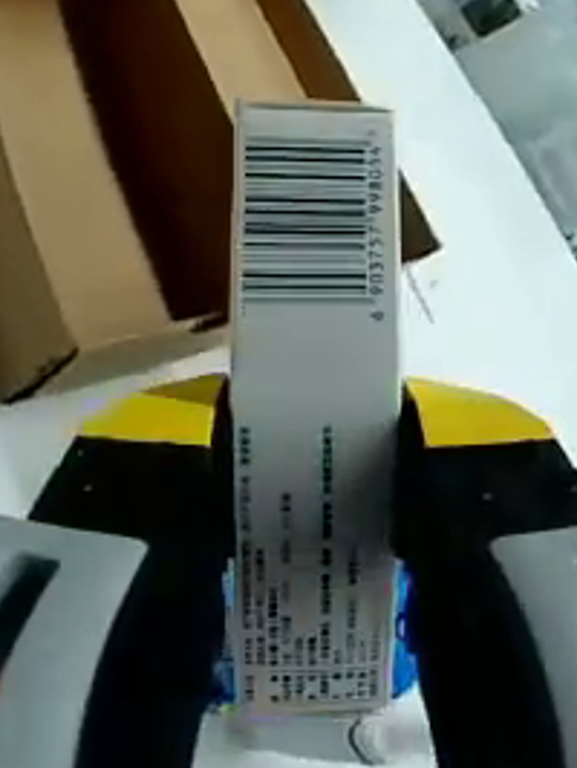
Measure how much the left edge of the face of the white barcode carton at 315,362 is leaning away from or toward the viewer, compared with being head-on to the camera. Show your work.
Normal (right, down, forward): (0.05, 0.11, -0.99)
Result: toward the viewer by 6°
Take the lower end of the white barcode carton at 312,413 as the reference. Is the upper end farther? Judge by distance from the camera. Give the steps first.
Ends: upper 311,104; lower 309,712
Axis, lower to upper (right, down, forward): (0.00, -0.99, -0.12)
Result: no
